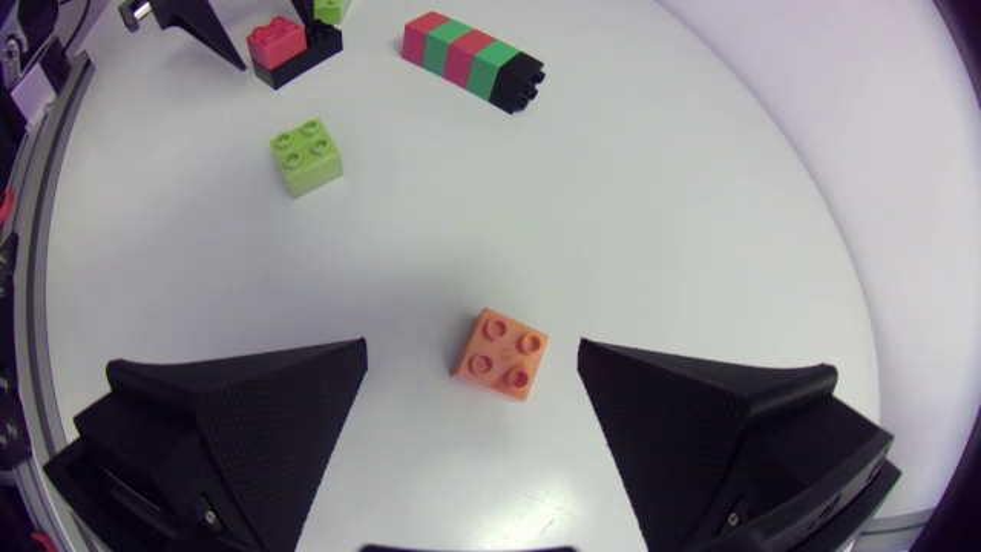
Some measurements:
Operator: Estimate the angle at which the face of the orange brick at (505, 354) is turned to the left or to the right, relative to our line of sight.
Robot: To the right by 15°.
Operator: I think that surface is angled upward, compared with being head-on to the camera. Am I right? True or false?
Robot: True.
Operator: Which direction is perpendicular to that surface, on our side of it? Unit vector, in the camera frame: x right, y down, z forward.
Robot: x=0.22, y=-0.39, z=-0.90
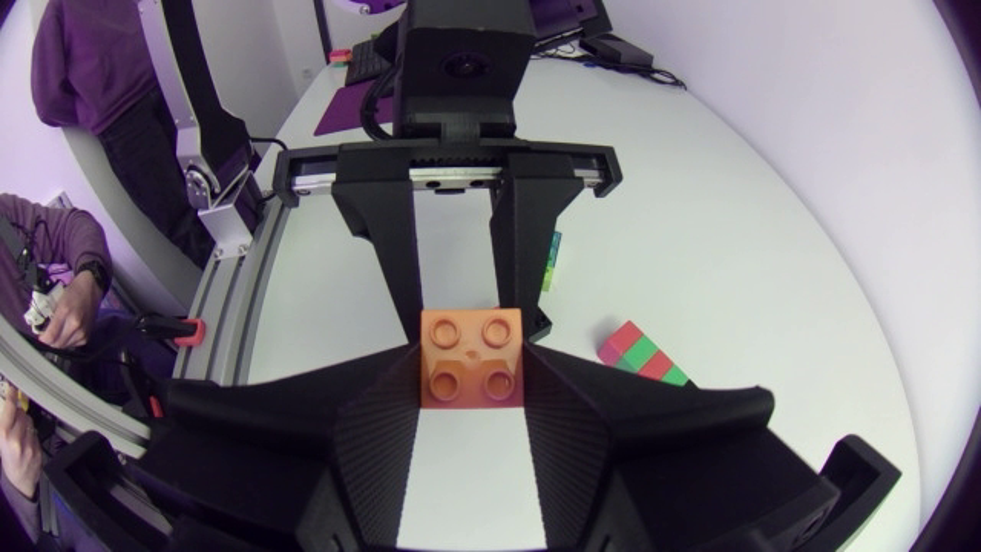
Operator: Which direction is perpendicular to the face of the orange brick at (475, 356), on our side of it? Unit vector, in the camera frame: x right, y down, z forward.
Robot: x=0.05, y=-0.25, z=-0.97
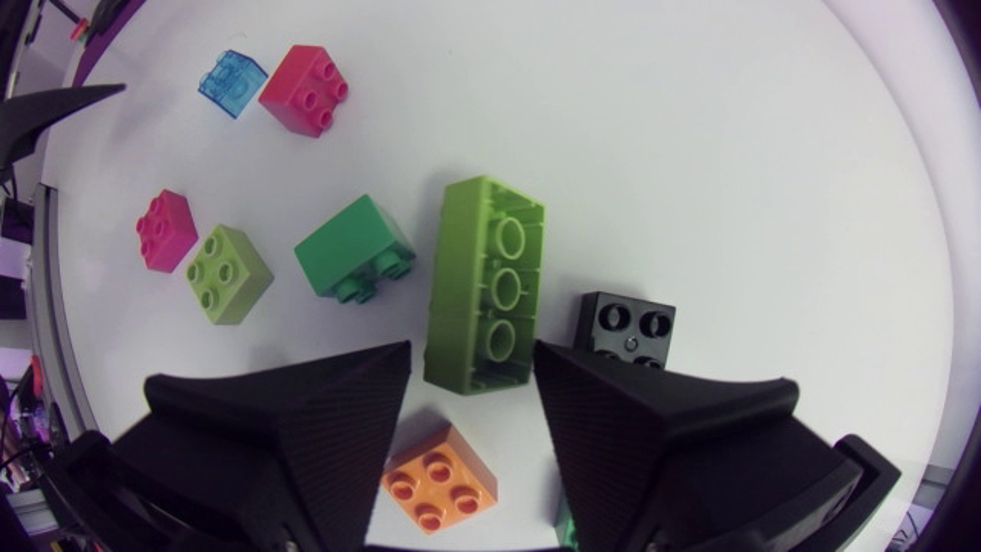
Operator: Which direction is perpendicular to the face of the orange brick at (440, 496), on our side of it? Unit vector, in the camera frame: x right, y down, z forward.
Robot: x=-0.03, y=-0.11, z=-0.99
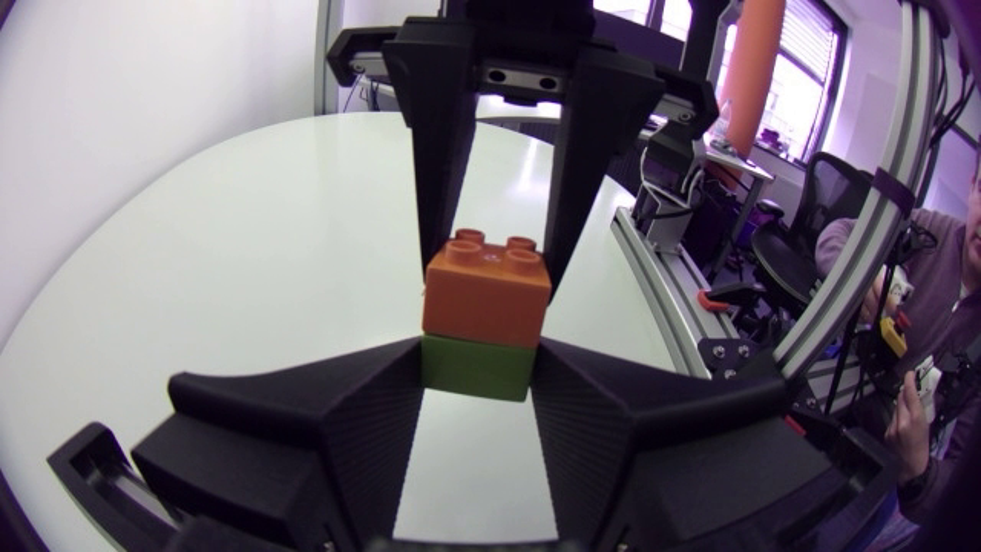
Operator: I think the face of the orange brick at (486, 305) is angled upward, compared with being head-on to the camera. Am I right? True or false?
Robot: False.
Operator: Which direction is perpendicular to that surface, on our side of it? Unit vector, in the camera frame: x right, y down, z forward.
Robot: x=-0.04, y=0.34, z=-0.94
